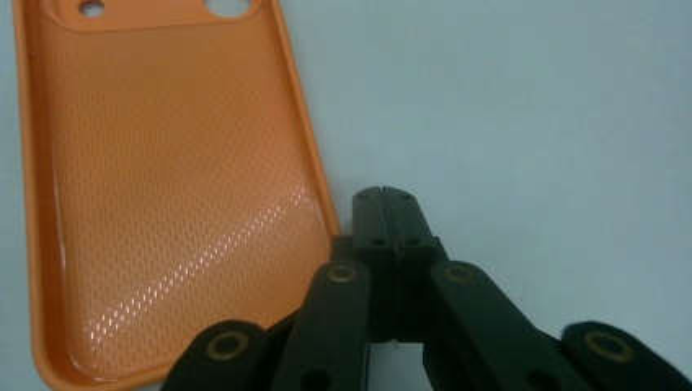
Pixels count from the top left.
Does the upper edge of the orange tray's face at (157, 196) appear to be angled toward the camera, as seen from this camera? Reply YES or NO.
NO
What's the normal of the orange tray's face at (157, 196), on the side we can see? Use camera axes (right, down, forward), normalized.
x=0.22, y=-0.29, z=-0.93
